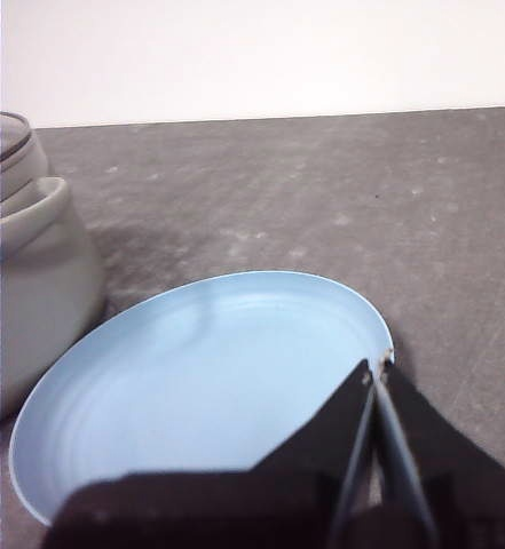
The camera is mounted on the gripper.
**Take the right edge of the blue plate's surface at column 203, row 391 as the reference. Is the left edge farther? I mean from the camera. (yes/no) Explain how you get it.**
Normal (right, down, forward): (-0.22, -0.83, -0.51)
Result: Yes.

